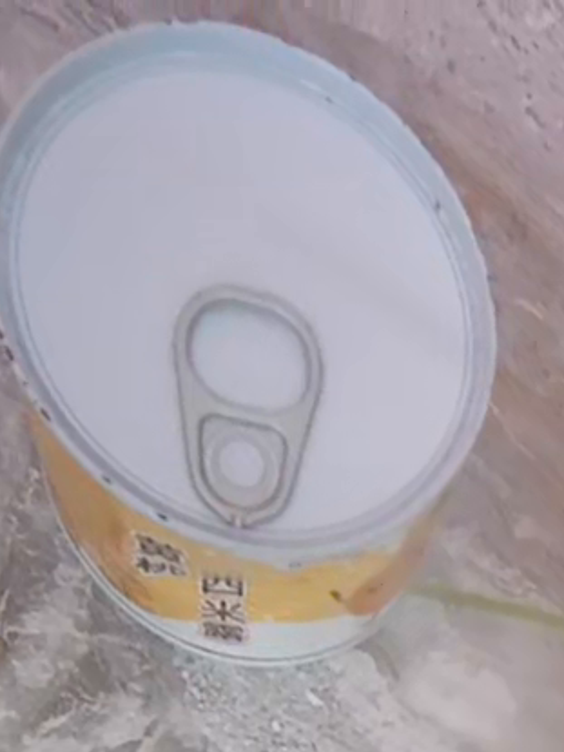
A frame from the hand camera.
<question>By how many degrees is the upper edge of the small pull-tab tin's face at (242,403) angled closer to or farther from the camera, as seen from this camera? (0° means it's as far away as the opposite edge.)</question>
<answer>farther by 24°</answer>
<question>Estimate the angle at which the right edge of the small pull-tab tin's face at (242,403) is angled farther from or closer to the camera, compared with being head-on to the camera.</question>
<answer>farther by 3°</answer>
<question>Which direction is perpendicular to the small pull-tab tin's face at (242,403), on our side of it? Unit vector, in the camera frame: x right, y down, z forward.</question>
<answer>[0.08, -0.42, -0.90]</answer>
